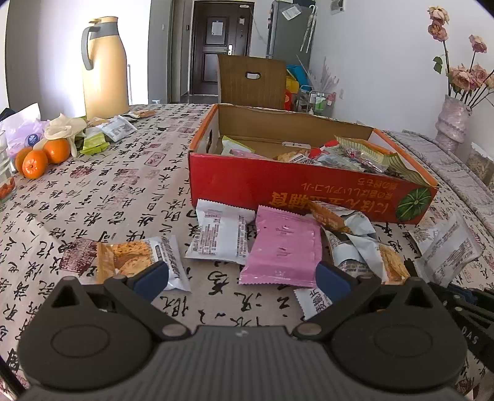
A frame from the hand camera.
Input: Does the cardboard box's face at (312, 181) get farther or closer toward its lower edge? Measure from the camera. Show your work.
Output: Normal (right, down, forward): (-0.01, 0.62, -0.79)
Result: Farther
